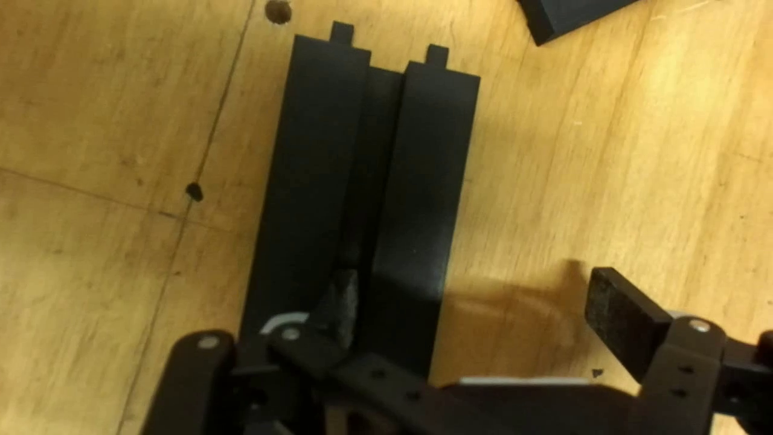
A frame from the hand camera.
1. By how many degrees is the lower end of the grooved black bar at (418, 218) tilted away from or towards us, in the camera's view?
3 degrees towards.
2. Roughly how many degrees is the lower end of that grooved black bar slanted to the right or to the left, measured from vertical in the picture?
10 degrees left.
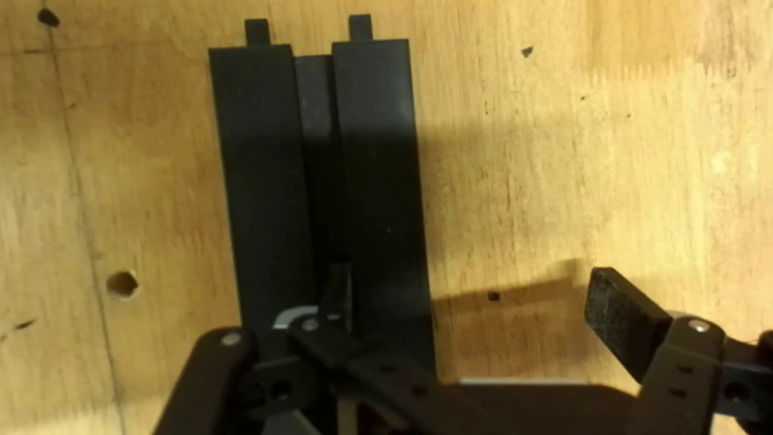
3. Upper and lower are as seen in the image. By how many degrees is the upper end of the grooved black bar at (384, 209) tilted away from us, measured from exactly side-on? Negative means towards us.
-4
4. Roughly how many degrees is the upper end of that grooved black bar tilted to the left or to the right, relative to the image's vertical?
5 degrees left.
